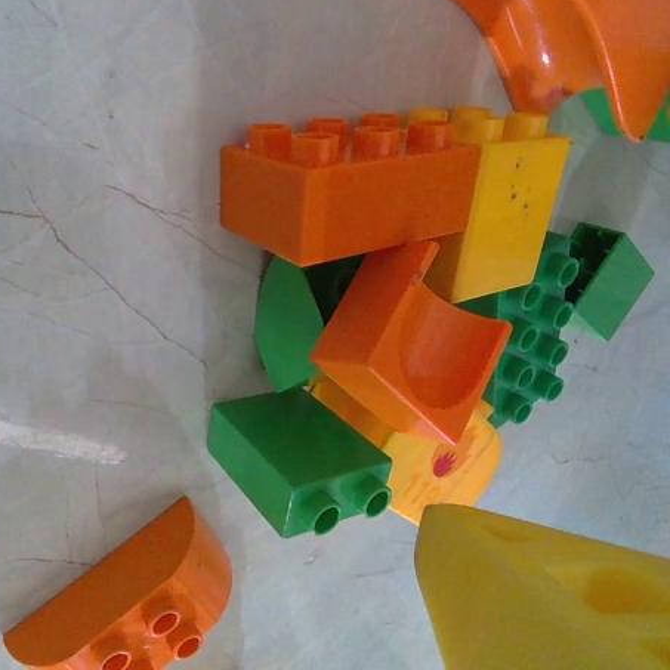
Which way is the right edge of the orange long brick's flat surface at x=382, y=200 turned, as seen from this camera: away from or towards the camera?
Away from the camera

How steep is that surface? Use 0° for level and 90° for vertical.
2 degrees

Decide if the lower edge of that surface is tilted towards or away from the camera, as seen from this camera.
Away from the camera

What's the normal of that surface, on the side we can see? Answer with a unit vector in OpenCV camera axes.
[0.64, 0.38, -0.67]

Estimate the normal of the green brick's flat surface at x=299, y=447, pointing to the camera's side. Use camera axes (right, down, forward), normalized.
[0.18, -0.90, -0.40]

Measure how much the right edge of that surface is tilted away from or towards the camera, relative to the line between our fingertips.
5 degrees away from the camera

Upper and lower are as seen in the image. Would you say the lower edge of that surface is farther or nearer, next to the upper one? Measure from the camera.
Nearer

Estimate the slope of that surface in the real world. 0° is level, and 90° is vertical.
89 degrees

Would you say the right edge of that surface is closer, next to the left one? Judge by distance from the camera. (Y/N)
N

